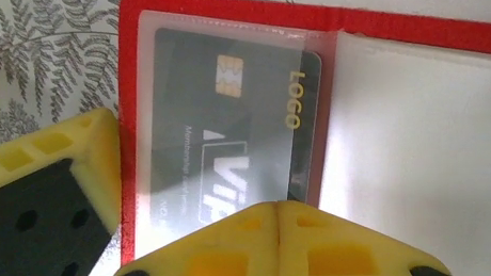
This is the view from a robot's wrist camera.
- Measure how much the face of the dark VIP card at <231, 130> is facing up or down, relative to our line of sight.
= Down by 18°
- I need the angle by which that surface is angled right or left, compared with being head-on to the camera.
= Left by 38°
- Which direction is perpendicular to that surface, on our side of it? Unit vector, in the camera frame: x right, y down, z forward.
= (-0.57, 0.26, -0.78)
